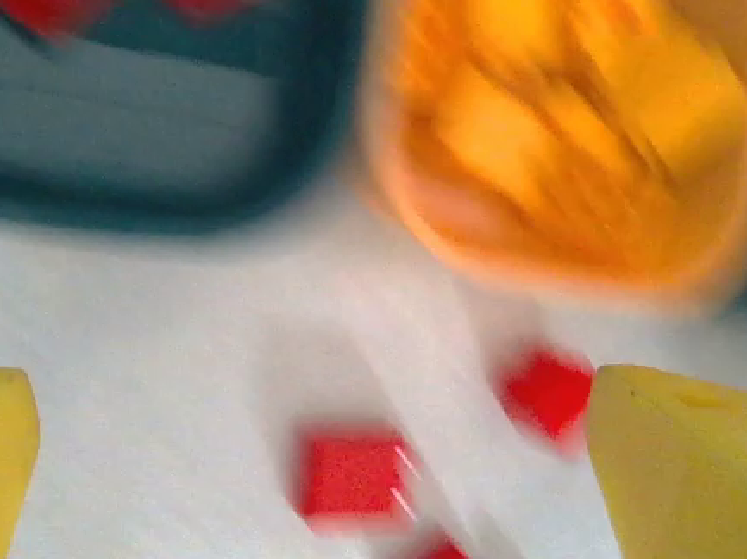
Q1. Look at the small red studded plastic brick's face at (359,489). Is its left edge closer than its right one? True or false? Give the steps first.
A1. Normal (right, down, forward): (0.39, 0.14, -0.91)
Result: true

